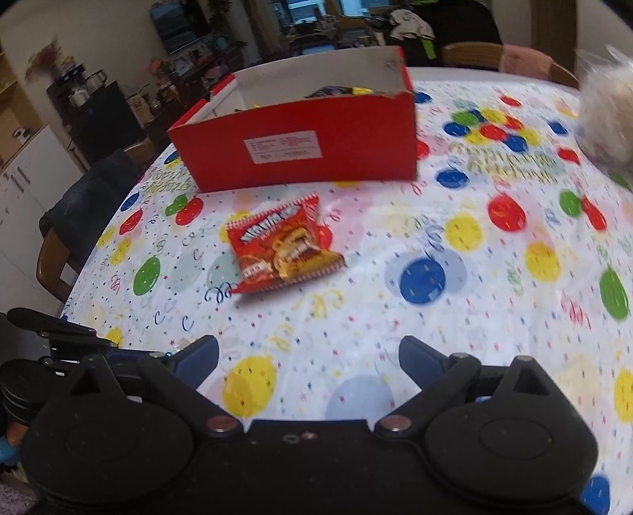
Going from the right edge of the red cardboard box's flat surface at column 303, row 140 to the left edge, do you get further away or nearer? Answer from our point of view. Further away.
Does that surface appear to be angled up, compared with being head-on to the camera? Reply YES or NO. NO
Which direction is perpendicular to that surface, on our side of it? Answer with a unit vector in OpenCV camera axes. [-0.18, 0.83, -0.53]
